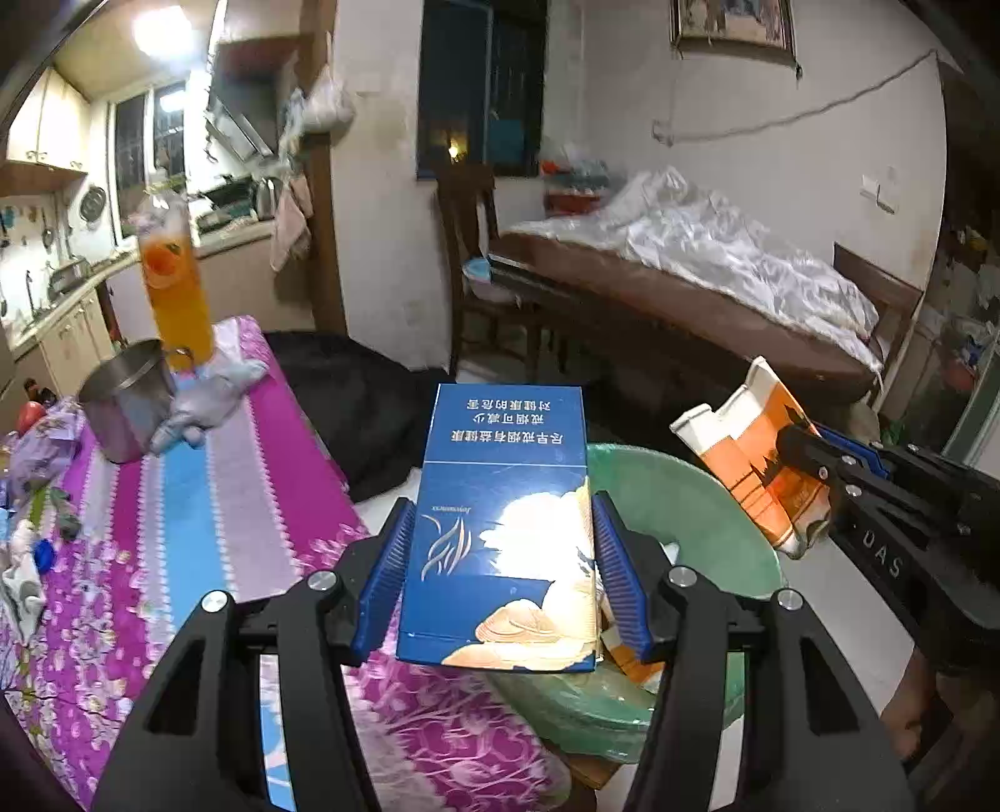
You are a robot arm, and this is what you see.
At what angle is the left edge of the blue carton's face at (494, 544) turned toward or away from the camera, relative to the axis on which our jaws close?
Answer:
2 degrees away from the camera
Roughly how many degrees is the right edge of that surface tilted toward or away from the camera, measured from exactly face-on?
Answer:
3 degrees toward the camera
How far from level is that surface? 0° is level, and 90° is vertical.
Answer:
18 degrees
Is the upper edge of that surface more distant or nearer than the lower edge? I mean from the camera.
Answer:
more distant
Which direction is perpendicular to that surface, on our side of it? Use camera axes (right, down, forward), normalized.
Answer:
x=-0.03, y=-0.63, z=-0.78
